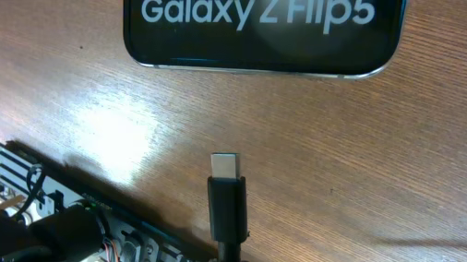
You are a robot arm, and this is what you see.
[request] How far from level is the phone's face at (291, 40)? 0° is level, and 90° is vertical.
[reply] 10°
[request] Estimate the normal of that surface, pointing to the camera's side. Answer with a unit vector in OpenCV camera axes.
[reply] [-0.29, 0.04, -0.95]
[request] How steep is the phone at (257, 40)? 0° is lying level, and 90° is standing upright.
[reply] 7°
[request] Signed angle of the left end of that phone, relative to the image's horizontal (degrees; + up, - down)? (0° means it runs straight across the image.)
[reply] 2
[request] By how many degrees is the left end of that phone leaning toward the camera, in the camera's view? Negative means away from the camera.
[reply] -16
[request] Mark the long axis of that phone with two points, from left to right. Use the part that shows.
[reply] (123, 35) and (398, 46)
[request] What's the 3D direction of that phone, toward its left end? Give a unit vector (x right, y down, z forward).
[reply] [-0.95, -0.12, 0.28]
